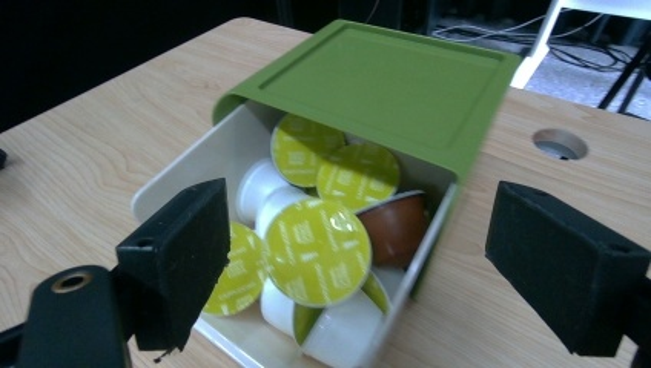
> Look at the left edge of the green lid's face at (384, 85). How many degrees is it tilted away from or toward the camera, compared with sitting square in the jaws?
Away from the camera by 3 degrees.
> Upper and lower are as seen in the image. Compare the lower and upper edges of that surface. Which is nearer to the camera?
The lower edge.
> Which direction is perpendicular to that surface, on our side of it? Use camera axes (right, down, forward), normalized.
x=-0.05, y=-0.70, z=-0.72
